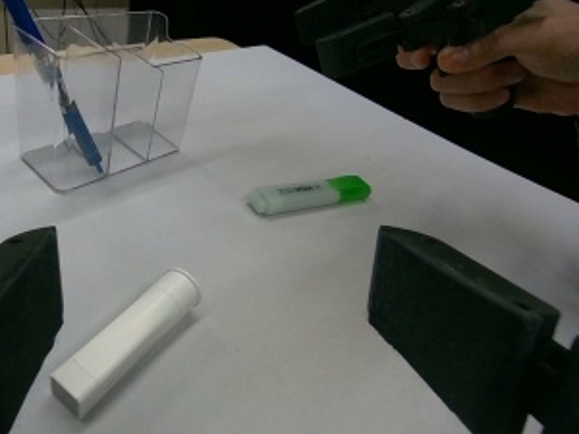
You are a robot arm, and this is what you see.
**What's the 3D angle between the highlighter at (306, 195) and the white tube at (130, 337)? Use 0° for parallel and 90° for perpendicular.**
29°

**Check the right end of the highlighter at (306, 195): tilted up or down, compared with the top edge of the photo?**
up

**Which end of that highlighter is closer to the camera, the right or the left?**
left

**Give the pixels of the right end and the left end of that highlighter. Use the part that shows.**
(369, 186) and (248, 204)

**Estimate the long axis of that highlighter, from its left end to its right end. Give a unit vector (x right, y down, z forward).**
(0.76, -0.14, 0.63)

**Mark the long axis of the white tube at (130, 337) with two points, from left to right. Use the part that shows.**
(62, 403) and (192, 278)

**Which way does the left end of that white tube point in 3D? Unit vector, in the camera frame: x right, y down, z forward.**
(-0.43, 0.47, -0.77)

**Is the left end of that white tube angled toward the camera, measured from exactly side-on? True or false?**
true

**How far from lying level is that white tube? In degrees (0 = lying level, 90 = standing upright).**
4°

